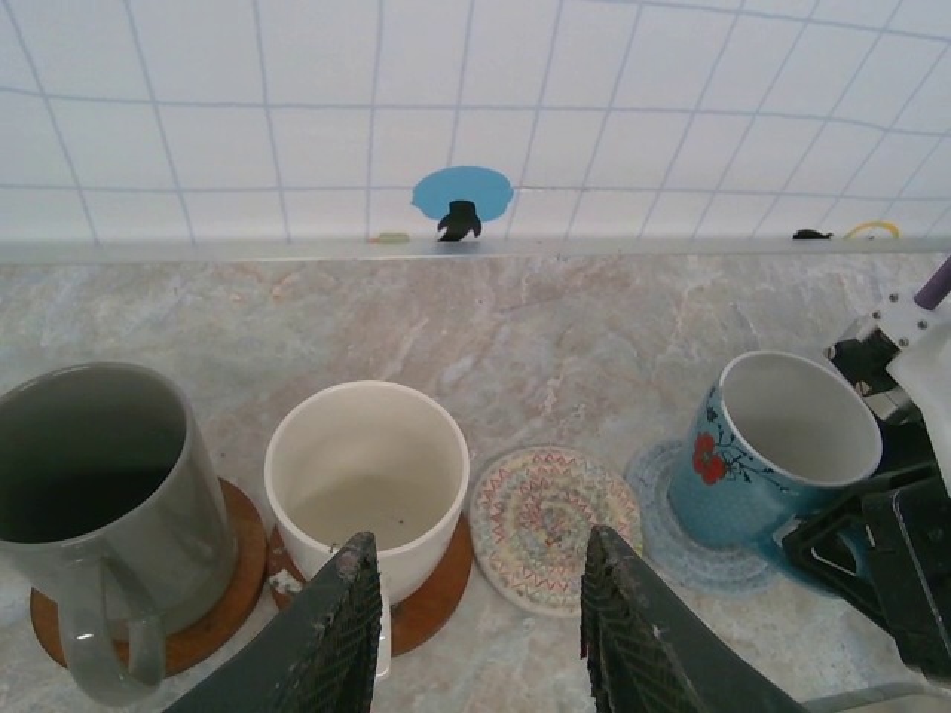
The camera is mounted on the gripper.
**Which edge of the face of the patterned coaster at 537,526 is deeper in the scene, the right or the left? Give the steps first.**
Normal (right, down, forward): (0.12, -0.65, -0.75)
Result: the right edge

